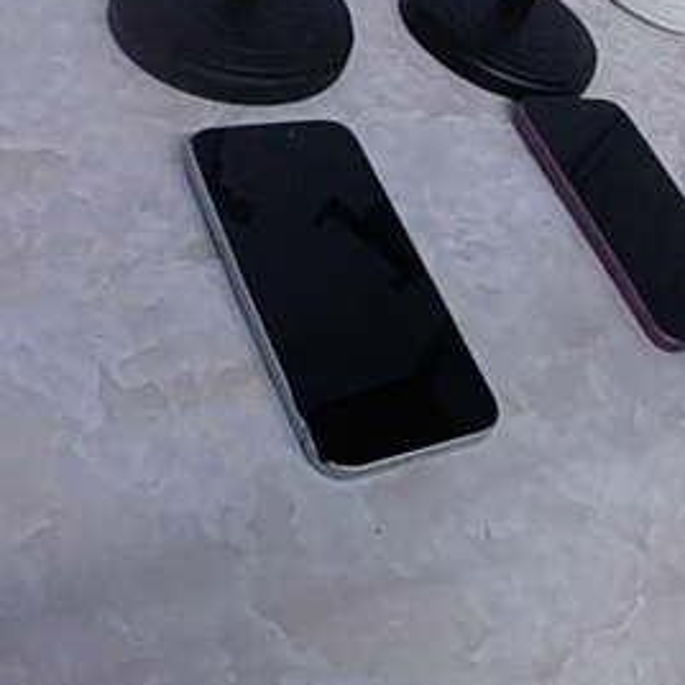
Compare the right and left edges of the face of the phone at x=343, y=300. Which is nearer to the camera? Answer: the left edge
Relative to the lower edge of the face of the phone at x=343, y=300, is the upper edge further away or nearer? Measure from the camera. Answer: further away
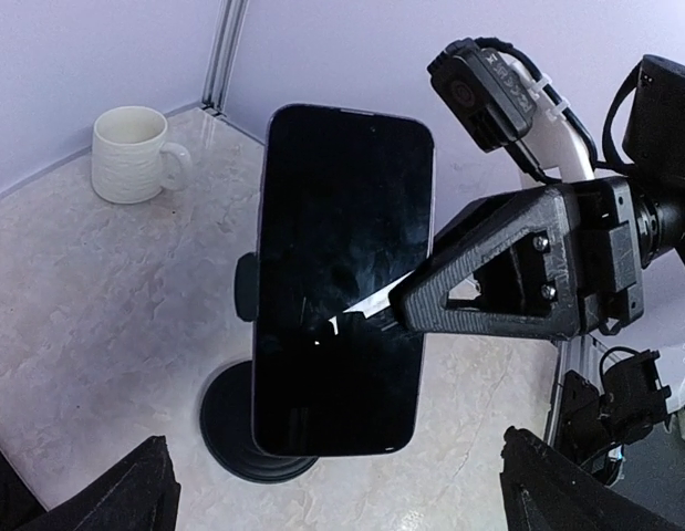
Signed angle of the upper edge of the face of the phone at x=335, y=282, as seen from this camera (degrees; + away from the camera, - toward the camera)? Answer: -4
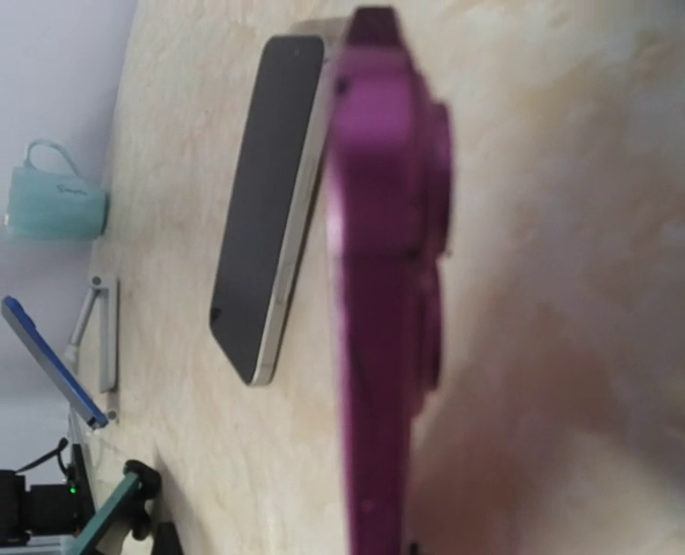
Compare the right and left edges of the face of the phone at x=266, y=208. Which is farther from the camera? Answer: the left edge
